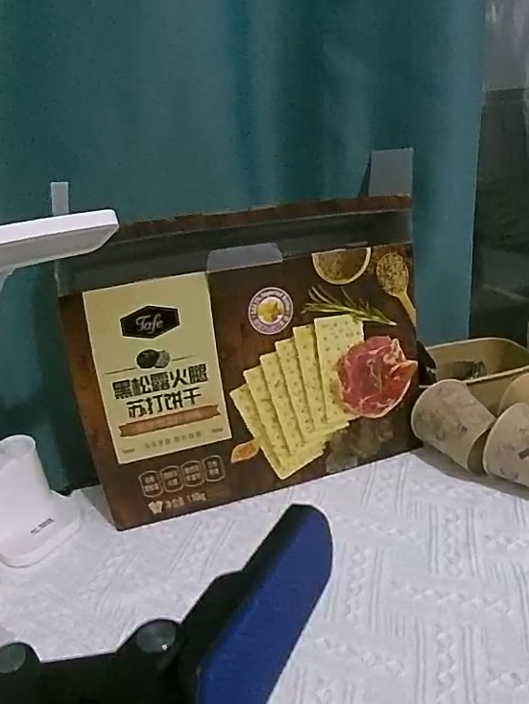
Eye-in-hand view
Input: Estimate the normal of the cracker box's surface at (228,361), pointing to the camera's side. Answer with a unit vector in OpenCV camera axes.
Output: x=0.23, y=0.26, z=-0.94
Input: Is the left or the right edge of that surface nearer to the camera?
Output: left
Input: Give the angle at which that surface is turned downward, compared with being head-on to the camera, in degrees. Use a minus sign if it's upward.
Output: 16
